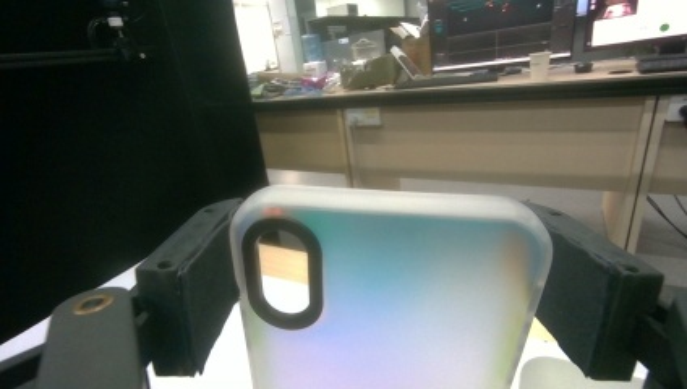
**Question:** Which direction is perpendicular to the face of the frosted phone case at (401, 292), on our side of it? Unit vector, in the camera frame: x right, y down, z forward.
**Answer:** (-0.09, 0.33, -0.94)

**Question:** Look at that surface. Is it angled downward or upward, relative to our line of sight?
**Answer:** Down.

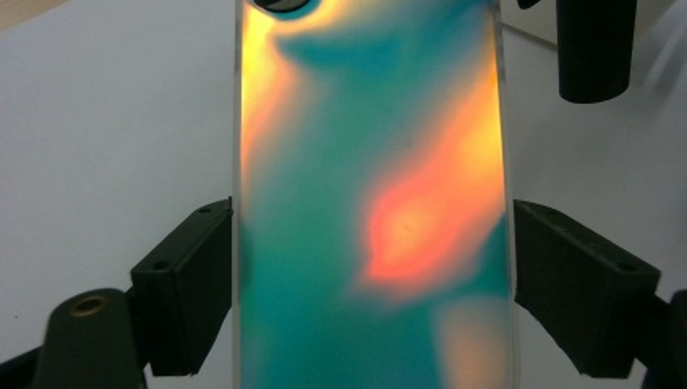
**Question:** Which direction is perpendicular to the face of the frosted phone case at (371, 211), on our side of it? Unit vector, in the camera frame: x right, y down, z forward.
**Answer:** (0.02, -0.05, -1.00)

